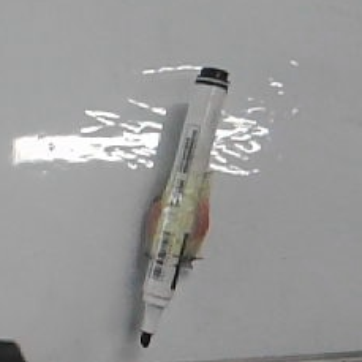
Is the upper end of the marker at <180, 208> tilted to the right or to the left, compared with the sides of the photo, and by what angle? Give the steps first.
Ends: upper <218, 68>; lower <143, 346>
Result: right by 15°
